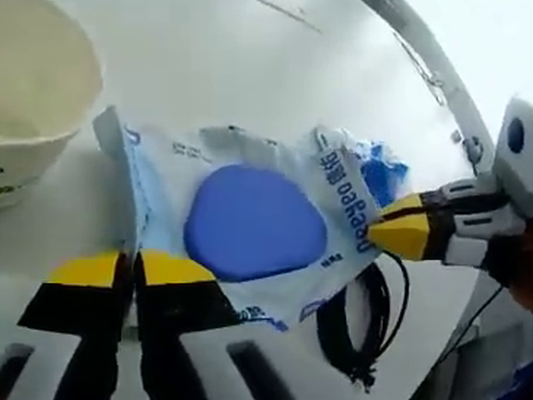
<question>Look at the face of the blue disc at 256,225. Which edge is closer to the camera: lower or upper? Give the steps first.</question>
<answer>Normal (right, down, forward): [0.67, -0.32, -0.67]
Result: Lower</answer>
